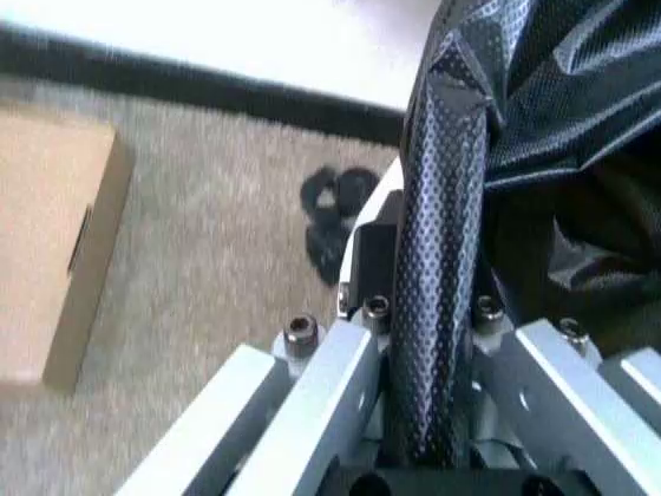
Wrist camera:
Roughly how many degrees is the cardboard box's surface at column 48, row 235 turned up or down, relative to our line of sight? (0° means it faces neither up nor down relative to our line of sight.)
up by 27°
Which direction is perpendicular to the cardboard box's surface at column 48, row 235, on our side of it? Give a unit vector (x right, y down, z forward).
x=0.20, y=-0.41, z=-0.89
